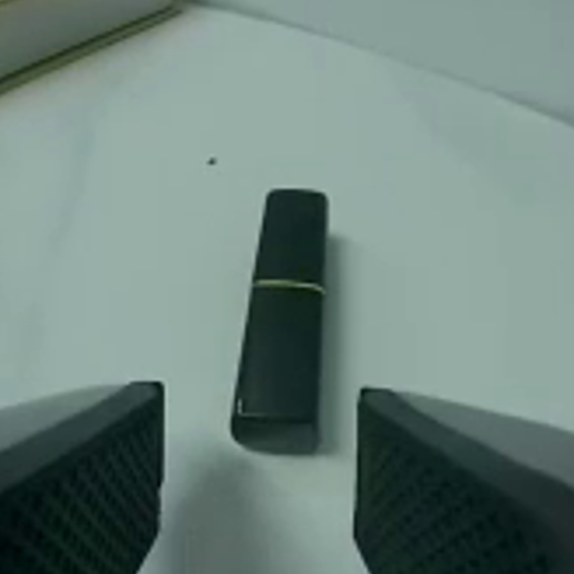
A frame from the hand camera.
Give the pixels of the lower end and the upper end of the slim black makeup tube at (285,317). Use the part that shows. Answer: (270,450) and (299,189)
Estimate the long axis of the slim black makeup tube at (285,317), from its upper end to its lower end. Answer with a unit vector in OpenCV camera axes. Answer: x=-0.09, y=0.82, z=-0.57
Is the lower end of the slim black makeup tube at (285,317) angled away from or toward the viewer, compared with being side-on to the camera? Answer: toward the viewer
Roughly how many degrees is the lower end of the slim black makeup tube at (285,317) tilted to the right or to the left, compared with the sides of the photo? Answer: to the left by 6 degrees
